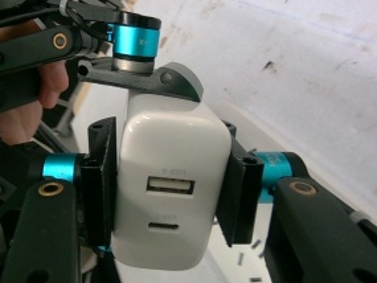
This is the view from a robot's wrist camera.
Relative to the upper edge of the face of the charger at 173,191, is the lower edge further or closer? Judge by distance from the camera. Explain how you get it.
Normal (right, down, forward): x=0.18, y=0.36, z=-0.92
Result: Further.
